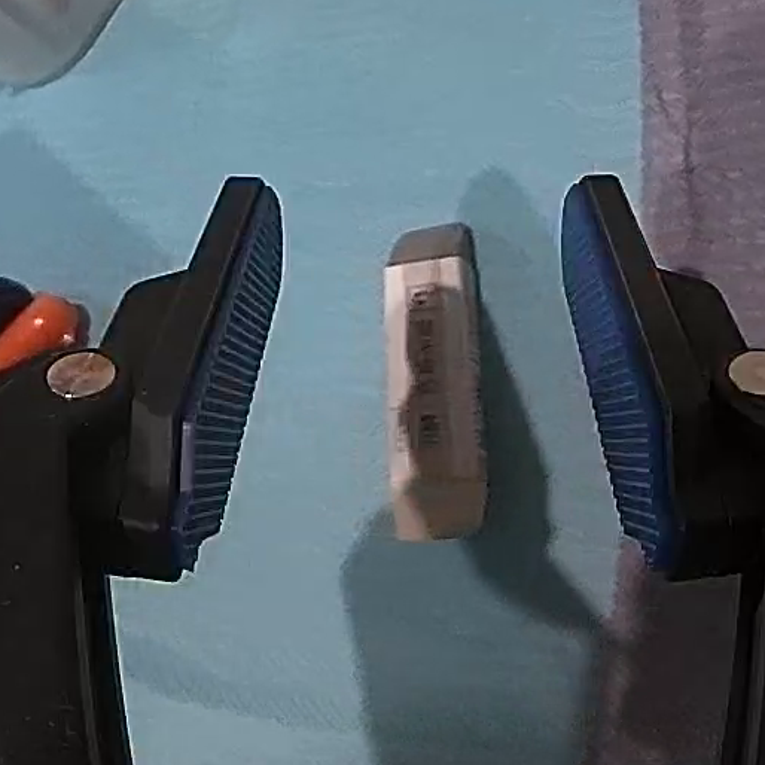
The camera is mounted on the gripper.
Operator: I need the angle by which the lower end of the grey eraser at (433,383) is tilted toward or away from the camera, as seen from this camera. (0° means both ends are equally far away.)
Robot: 14° toward.
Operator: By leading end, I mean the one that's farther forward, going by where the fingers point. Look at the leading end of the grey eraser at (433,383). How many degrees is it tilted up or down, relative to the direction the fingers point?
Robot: 36° up.
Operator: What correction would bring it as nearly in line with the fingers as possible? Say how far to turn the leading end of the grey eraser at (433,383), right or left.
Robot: Turn it 4° right.
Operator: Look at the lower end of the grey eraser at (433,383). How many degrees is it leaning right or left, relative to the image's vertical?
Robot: 3° right.
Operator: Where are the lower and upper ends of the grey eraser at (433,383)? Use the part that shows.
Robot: (443,540) and (424,226)
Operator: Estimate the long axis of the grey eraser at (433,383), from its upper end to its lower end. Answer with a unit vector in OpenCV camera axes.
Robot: [0.03, 0.97, -0.23]
